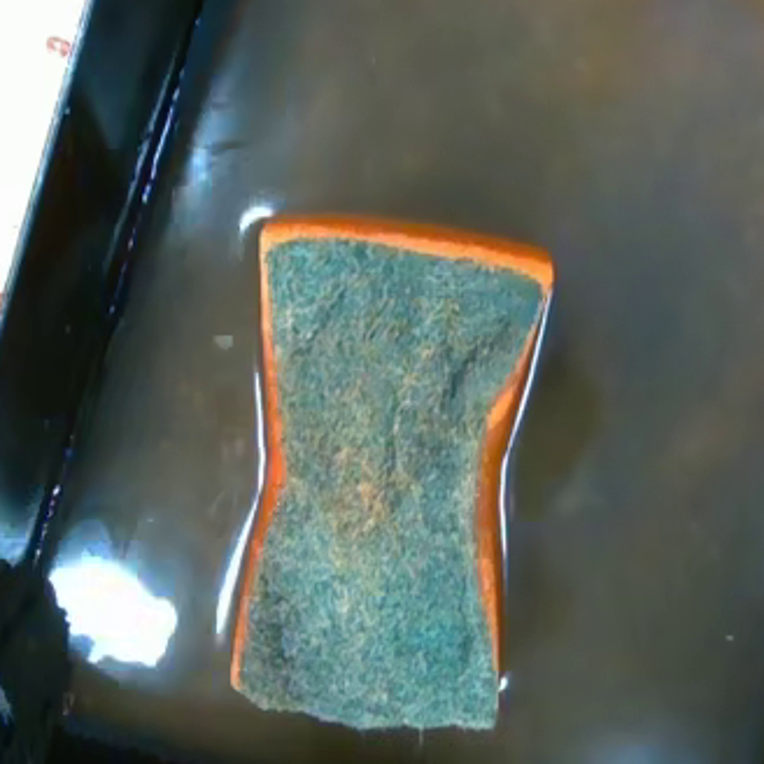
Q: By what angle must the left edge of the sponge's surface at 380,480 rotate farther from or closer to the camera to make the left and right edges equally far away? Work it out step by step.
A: Normal (right, down, forward): [-0.08, 0.17, -0.98]
Result: Turn it closer to the camera by 5°
